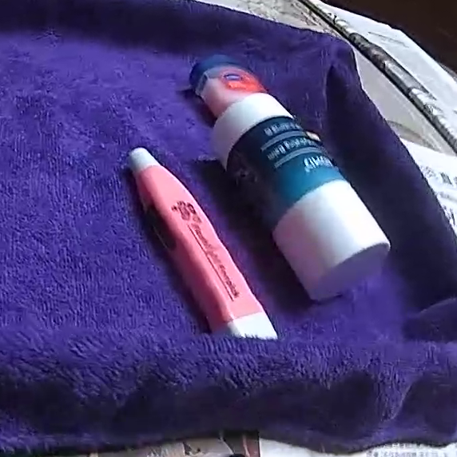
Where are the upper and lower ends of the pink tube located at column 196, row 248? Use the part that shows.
column 132, row 150 and column 254, row 350
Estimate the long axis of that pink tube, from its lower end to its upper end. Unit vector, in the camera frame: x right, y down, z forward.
(-0.50, -0.75, 0.43)
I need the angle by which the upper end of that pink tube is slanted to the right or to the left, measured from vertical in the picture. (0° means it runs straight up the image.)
Left by 31°
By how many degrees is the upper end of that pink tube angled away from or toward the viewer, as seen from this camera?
Away by 27°
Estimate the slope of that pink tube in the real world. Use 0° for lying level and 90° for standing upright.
1°
